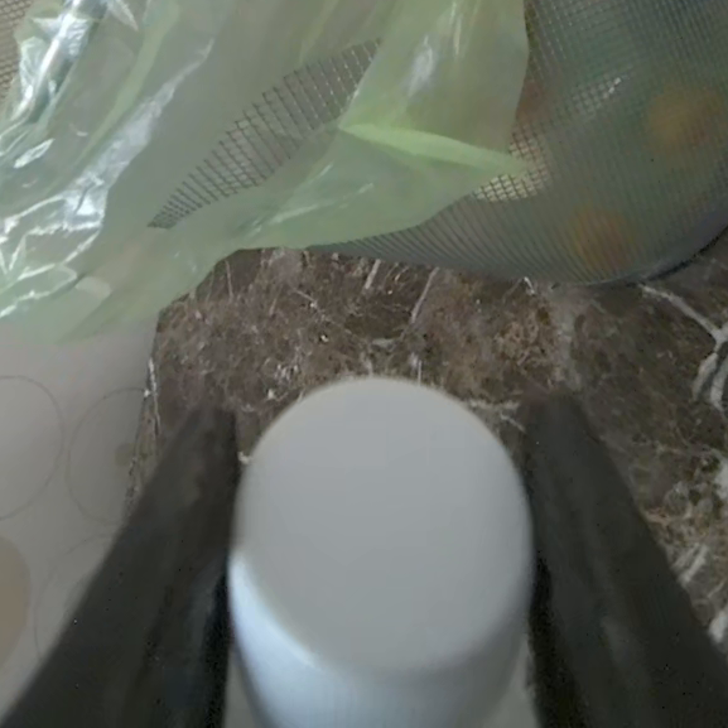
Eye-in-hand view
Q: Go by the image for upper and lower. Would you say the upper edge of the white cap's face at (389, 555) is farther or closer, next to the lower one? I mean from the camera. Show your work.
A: Normal (right, down, forward): (0.02, -0.45, -0.89)
Result: Farther
